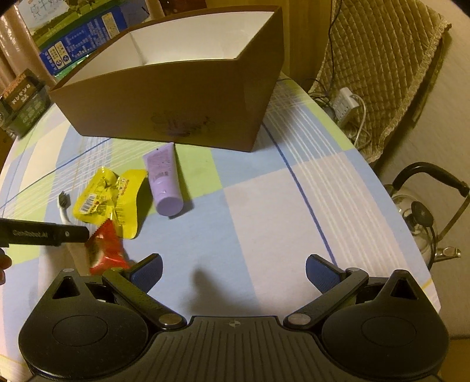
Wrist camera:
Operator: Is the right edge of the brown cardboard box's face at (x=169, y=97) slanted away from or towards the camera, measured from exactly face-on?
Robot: Towards
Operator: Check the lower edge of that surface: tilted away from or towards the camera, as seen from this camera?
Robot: Away
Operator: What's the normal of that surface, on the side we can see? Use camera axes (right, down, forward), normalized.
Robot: (-0.31, 0.84, -0.44)
